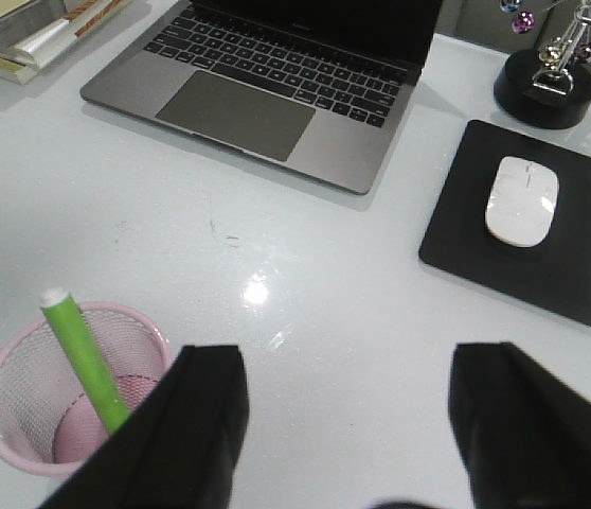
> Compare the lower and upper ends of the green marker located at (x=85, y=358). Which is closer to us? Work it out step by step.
Ends: upper (x=50, y=289); lower (x=121, y=427)
Axis, lower to upper (right, down, forward): [-0.21, -0.86, -0.47]
Result: upper
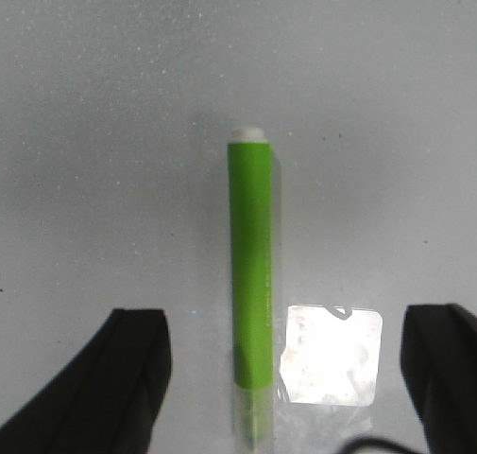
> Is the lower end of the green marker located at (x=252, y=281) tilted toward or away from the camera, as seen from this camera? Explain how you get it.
Ends: lower (x=254, y=453); upper (x=249, y=128)
Axis, upper to lower (right, down, forward): [0.02, 0.98, 0.19]
Result: away
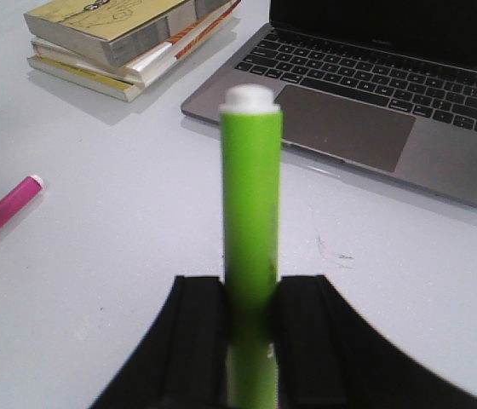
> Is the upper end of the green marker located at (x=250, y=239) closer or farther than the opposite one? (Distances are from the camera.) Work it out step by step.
Ends: upper (x=251, y=84); lower (x=248, y=408)
Axis, lower to upper (right, down, forward): [0.00, -0.95, -0.30]
Result: closer
